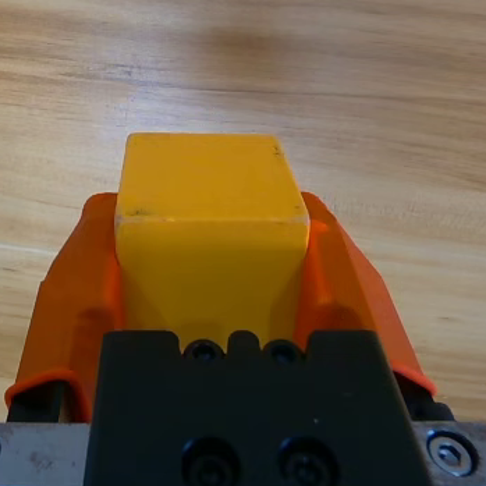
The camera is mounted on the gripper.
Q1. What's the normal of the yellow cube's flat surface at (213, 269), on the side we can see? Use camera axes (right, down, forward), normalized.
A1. [0.10, 0.54, -0.83]

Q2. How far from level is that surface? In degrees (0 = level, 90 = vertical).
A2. 8 degrees

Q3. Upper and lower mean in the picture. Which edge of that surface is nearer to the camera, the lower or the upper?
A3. The upper edge

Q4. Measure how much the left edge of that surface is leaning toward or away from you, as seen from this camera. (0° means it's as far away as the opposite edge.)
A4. Toward me by 4 degrees

